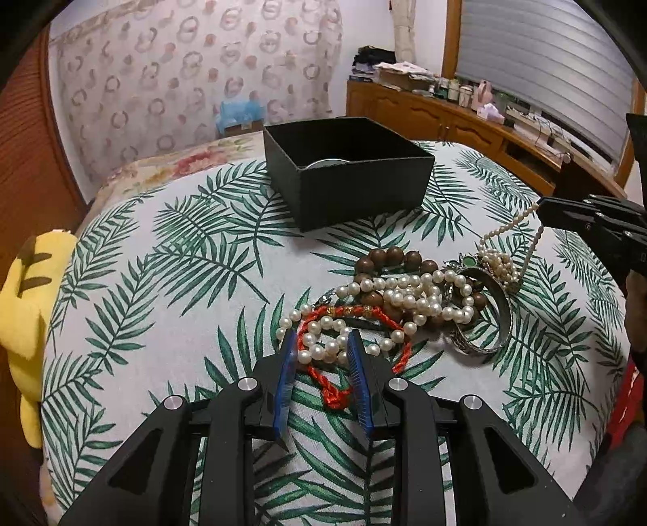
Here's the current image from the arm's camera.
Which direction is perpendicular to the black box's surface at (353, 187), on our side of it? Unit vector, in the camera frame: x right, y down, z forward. x=0.38, y=0.70, z=-0.61
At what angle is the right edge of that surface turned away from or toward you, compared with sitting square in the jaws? Away from me by 22 deg
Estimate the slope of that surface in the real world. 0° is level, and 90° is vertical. 89 deg
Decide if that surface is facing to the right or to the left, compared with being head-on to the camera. To the right
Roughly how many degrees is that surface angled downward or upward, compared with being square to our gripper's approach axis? Downward by 36 deg
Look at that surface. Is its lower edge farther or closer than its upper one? Farther
